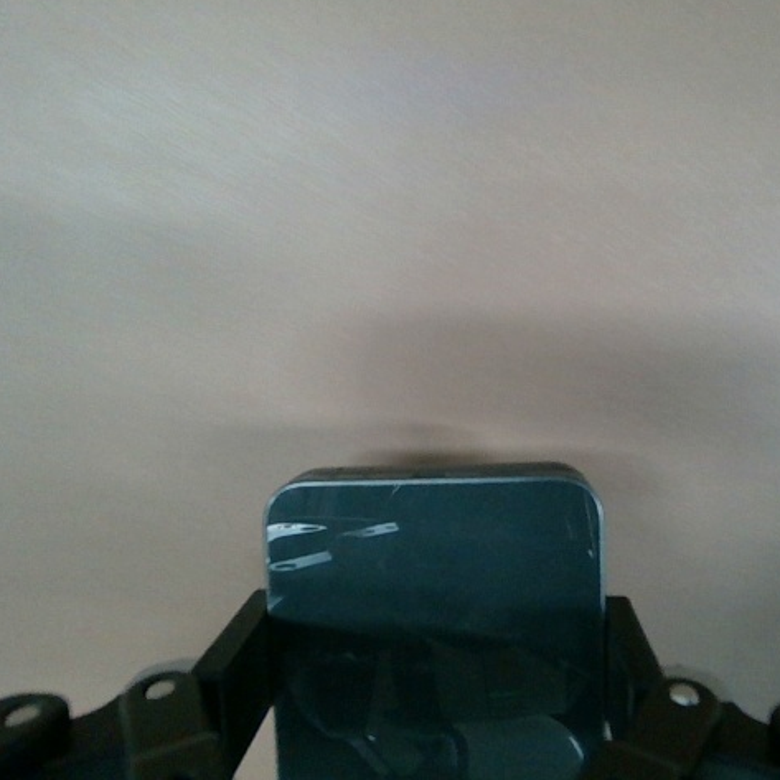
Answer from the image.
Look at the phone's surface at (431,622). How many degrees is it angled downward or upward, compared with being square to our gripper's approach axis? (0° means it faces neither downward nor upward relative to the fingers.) 7 deg up.
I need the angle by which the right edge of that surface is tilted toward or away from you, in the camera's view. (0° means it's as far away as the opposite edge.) 7 deg toward.
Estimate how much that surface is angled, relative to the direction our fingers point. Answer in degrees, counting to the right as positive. -2
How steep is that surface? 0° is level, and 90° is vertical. 11 deg.
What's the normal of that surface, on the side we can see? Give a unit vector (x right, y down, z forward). (-0.18, 0.01, -0.98)
